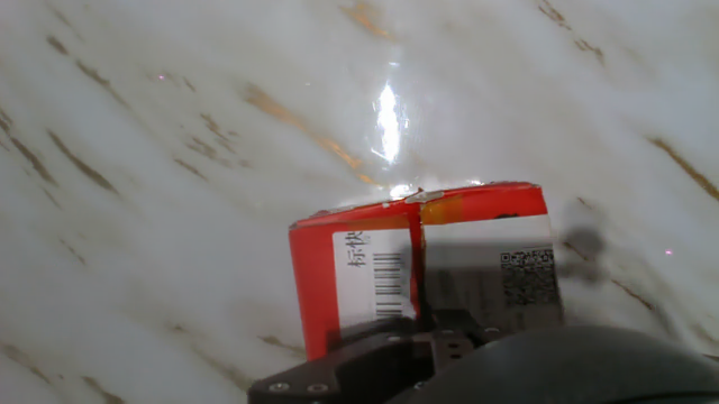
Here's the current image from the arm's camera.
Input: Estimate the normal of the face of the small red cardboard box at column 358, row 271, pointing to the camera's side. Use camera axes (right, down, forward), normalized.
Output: (-0.19, 0.03, -0.98)
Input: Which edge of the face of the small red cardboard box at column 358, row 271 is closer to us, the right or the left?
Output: The right edge.
